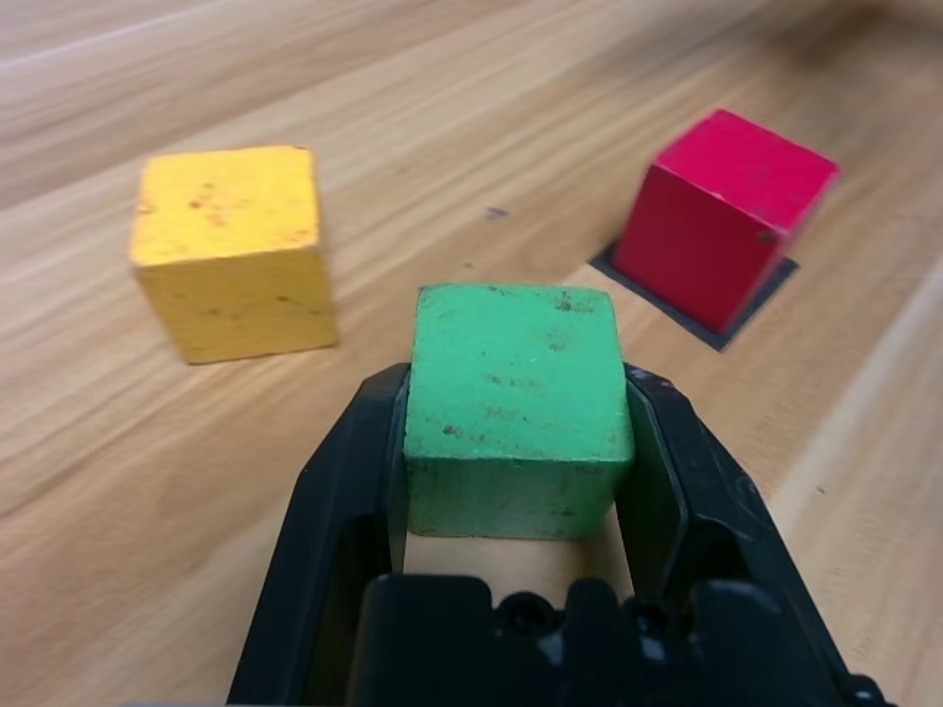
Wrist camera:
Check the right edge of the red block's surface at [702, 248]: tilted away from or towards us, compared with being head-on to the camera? Towards us
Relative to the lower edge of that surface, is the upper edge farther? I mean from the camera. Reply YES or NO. NO
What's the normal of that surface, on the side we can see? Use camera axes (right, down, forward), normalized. x=-0.68, y=0.52, z=-0.52
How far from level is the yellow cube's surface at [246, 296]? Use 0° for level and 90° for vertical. 88 degrees
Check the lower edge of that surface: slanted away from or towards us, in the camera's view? Away from us
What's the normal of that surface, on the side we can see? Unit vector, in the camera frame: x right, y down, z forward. x=0.23, y=0.80, z=-0.56
